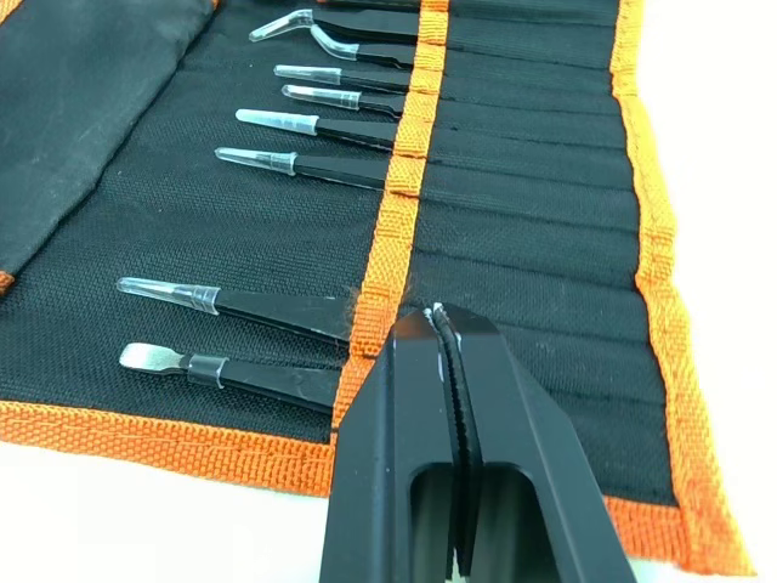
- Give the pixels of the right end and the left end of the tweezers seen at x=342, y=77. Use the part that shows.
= x=409, y=84 and x=273, y=70
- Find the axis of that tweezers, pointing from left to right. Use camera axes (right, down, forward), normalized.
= (0.98, 0.15, -0.11)
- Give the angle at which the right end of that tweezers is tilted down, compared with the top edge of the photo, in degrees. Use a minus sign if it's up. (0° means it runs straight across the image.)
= 6
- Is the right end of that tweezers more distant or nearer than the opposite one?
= nearer
